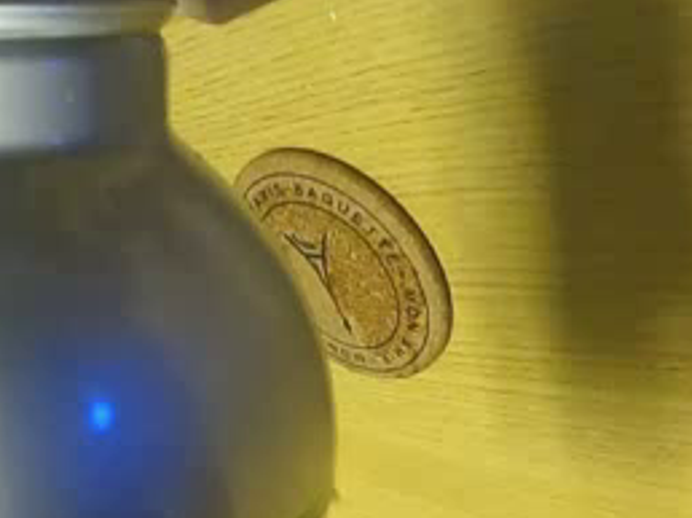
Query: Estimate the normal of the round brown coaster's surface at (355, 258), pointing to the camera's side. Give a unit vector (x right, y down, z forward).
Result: [-0.61, 0.49, -0.62]
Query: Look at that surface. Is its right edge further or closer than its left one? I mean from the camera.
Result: Closer
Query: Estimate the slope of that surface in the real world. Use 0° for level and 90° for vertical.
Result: 1°
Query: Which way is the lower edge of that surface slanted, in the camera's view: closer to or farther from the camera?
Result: Farther from the camera
